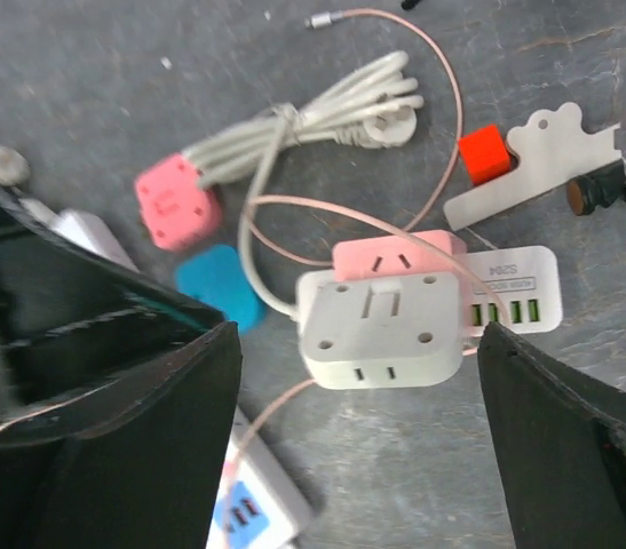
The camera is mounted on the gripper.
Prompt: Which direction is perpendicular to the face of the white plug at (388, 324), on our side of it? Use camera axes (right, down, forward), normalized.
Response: (-0.24, -0.79, -0.56)

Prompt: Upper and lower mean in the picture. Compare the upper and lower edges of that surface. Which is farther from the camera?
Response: The upper edge

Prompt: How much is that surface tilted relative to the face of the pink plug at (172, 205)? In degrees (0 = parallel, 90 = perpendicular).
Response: 46 deg

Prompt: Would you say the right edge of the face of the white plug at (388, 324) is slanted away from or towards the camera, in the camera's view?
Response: Towards the camera

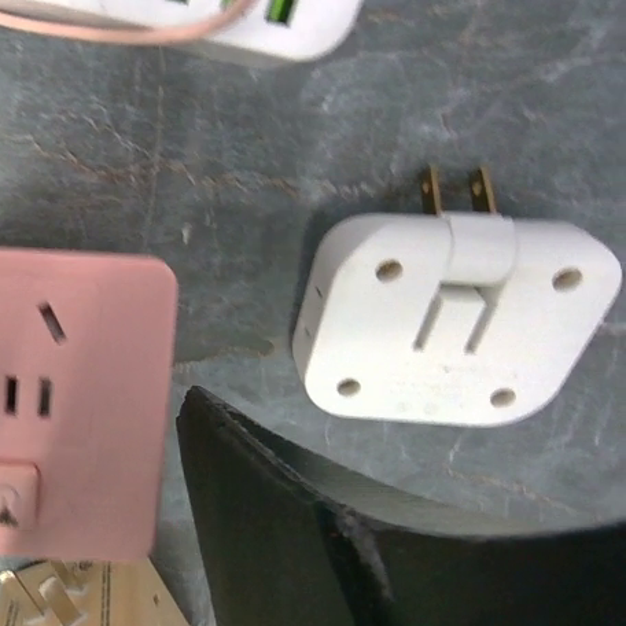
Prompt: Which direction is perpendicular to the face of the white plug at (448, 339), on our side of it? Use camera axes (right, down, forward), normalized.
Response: (0.24, 0.49, -0.84)

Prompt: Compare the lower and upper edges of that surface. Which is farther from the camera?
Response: The lower edge

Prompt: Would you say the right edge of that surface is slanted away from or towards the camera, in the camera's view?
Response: Away from the camera

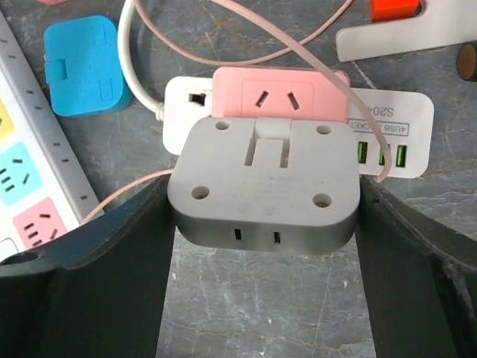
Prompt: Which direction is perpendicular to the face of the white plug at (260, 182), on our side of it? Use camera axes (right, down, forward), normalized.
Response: (-0.09, -0.68, -0.73)

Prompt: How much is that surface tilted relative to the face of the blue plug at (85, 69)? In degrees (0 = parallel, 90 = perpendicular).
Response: 49 deg

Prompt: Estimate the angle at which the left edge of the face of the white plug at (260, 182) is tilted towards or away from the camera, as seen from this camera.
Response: Away from the camera by 4 deg

